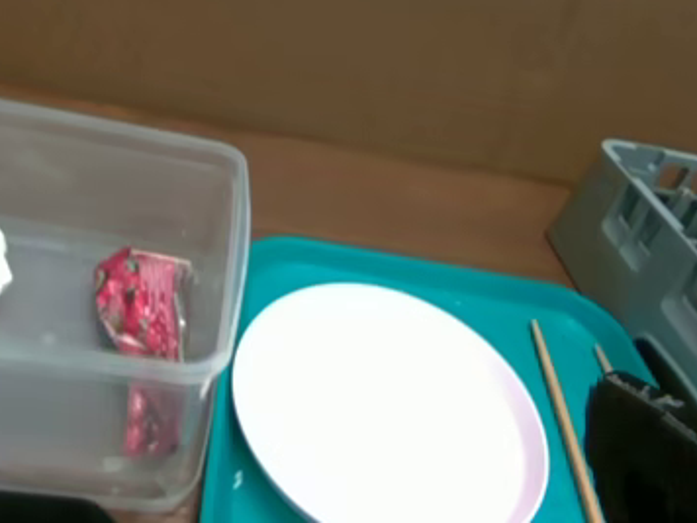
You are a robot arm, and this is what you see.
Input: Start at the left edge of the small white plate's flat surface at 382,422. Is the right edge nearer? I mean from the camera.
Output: No.
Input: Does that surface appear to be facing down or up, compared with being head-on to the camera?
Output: Up.
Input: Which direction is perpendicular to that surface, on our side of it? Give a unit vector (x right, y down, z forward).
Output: x=0.28, y=-0.73, z=-0.62
